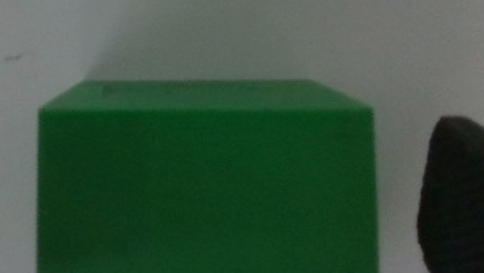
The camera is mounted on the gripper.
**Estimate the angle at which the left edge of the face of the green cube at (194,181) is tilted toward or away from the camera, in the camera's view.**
toward by 3°

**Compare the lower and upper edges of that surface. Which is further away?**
lower

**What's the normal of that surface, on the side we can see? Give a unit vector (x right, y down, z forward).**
[0.12, 0.11, -0.99]

